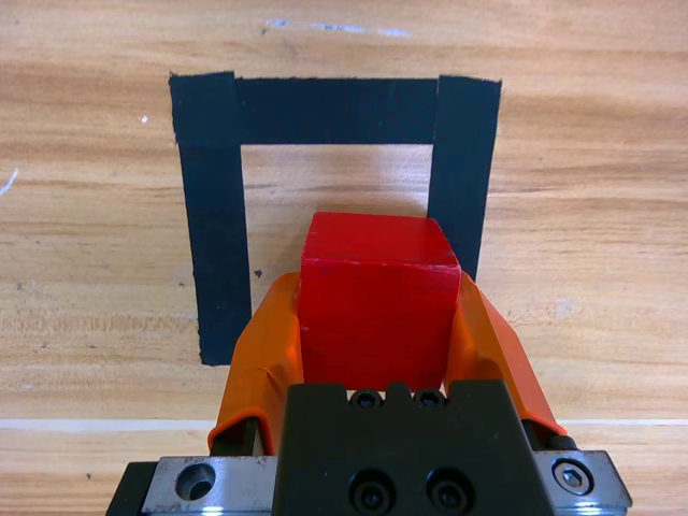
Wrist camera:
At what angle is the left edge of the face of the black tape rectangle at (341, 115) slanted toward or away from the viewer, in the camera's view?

Toward the viewer by 1°

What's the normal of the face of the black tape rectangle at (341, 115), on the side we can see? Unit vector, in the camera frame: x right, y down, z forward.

(0.02, 0.33, -0.94)

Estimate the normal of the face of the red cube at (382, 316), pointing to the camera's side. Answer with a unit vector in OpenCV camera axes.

(0.00, 0.42, -0.91)

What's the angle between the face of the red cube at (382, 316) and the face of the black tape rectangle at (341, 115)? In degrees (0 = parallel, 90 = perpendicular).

5°

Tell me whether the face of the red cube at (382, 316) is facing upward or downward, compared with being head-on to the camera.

Downward

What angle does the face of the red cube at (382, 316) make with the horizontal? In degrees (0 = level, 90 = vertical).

5°

